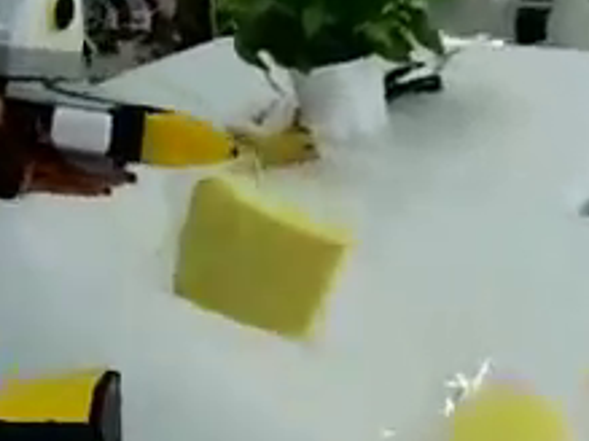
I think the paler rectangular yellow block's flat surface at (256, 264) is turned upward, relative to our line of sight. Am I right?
no

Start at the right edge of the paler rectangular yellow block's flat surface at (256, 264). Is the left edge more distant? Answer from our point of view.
yes

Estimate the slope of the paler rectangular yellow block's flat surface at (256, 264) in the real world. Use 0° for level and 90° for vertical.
74°

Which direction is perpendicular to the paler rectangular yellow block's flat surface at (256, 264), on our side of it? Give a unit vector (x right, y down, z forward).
(-0.15, 0.25, -0.96)

